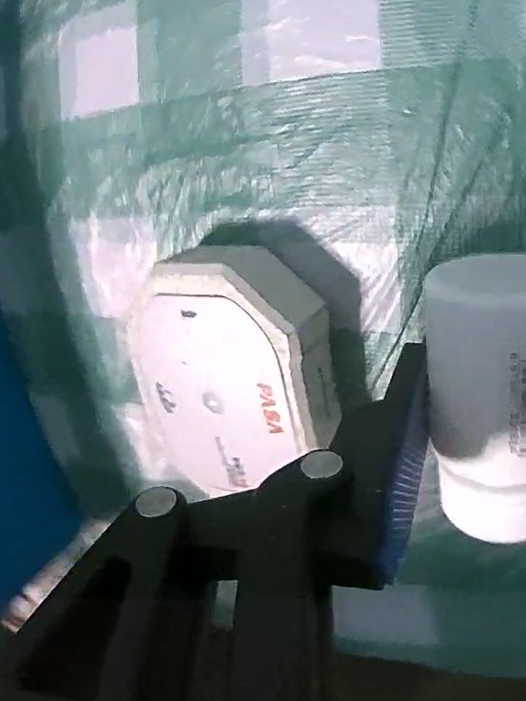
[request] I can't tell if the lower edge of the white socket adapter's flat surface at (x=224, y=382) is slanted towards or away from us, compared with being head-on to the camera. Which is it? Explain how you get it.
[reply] Normal (right, down, forward): [-0.45, 0.40, -0.80]
Result: Away
